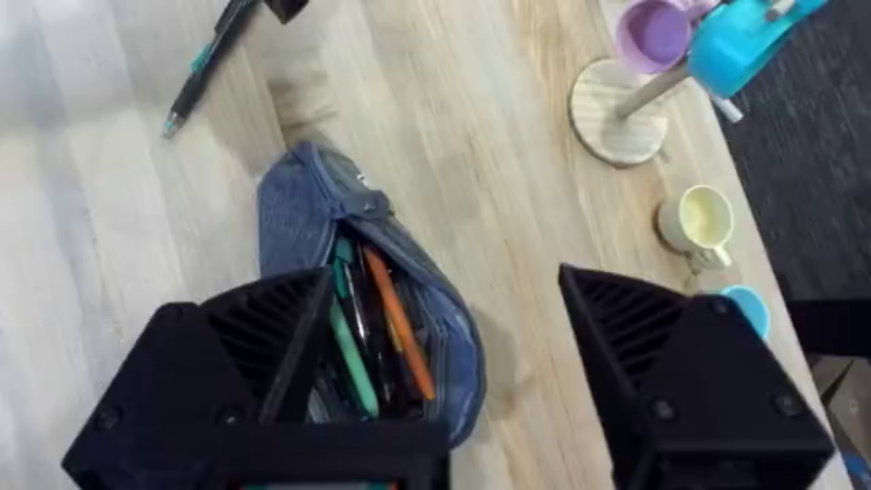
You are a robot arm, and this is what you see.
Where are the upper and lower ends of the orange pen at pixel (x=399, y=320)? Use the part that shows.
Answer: (x=368, y=245) and (x=431, y=399)
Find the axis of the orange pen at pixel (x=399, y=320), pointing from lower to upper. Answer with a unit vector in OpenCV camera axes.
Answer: (-0.38, -0.93, -0.02)
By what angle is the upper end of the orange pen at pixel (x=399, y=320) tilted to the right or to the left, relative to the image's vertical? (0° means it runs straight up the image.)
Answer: to the left by 22 degrees
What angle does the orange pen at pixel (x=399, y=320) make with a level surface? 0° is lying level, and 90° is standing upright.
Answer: 4 degrees
